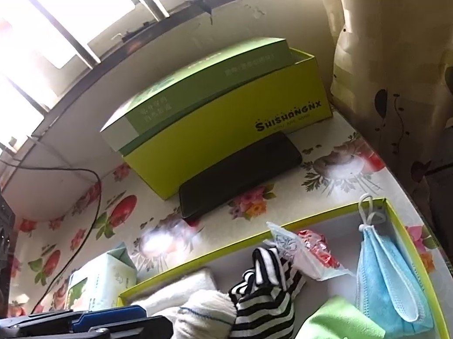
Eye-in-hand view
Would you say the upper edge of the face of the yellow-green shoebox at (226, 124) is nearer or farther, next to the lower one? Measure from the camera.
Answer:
Nearer.
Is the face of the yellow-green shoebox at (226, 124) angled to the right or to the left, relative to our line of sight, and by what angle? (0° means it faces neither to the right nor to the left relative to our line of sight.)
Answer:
To the right by 12°.
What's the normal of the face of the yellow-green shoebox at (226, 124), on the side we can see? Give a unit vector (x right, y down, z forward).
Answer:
x=0.20, y=0.54, z=-0.82
